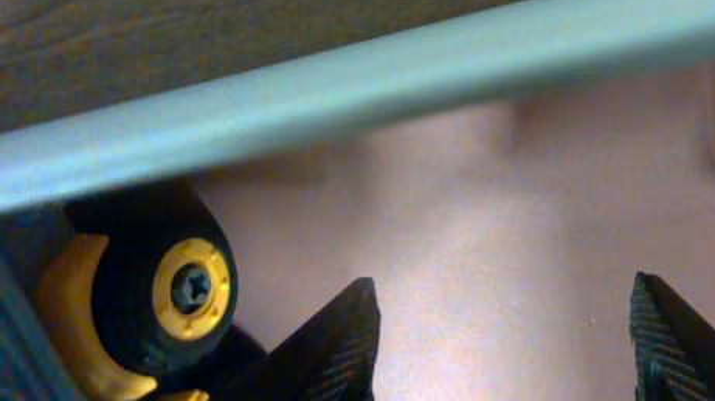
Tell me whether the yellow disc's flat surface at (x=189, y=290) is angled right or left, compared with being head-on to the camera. Right
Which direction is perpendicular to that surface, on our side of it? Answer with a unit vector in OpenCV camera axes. [0.83, -0.11, -0.55]
